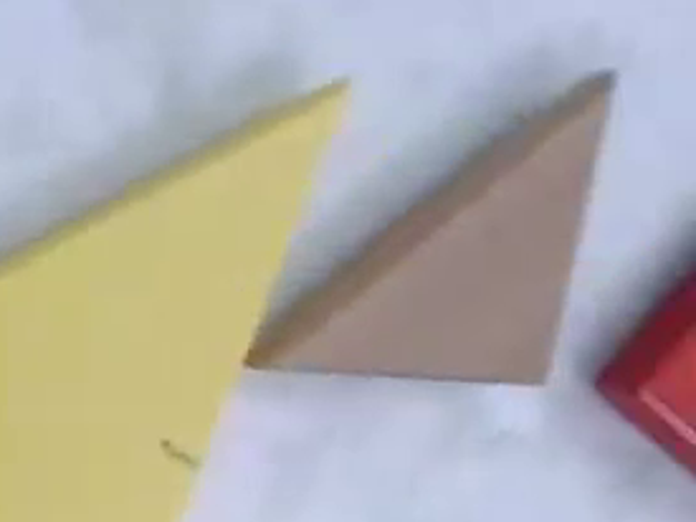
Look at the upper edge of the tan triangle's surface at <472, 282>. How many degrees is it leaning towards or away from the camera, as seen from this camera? 4° towards the camera
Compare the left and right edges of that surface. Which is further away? the right edge
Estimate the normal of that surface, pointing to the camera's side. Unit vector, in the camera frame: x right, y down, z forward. x=0.35, y=0.03, z=-0.94
